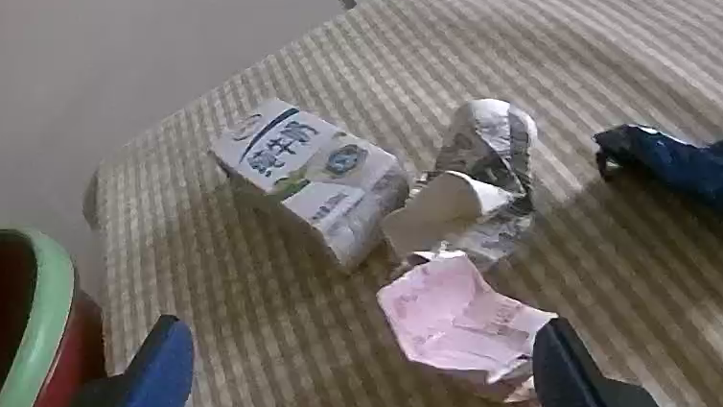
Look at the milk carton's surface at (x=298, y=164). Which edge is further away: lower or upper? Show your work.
Normal (right, down, forward): x=-0.32, y=-0.64, z=-0.70
Result: The upper edge
